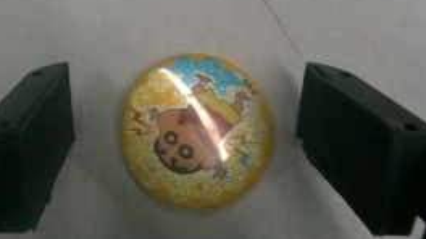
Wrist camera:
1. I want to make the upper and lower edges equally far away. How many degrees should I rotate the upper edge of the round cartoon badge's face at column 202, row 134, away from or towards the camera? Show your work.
Normal (right, down, forward): [0.17, -0.05, -0.98]
Result: turn it towards the camera by 1°
